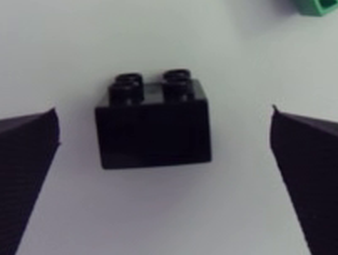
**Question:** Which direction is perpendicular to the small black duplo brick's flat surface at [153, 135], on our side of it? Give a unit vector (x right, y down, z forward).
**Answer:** x=-0.03, y=0.31, z=-0.95

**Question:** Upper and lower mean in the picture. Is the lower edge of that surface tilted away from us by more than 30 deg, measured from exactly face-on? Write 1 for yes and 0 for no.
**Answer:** 0

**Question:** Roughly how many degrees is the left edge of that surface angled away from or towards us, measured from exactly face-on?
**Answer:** 4 deg away from us

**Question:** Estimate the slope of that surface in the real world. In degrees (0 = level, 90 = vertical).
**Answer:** 2 deg

